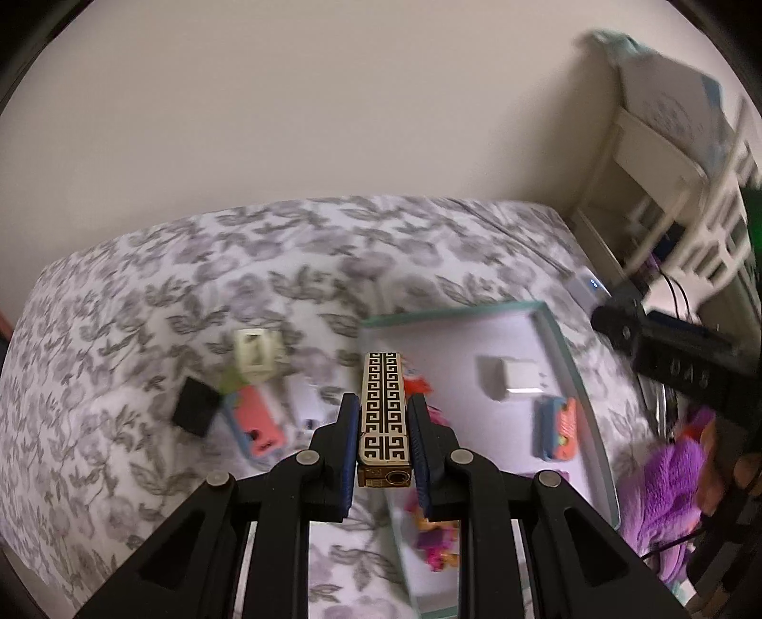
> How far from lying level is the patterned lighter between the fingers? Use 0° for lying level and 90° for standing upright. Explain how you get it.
Ends: upper (381, 352); lower (386, 488)
Axis, lower to upper (right, down, forward): x=-0.02, y=-0.41, z=0.91
Up: x=0.06, y=-0.57, z=-0.82
Result: 31 degrees
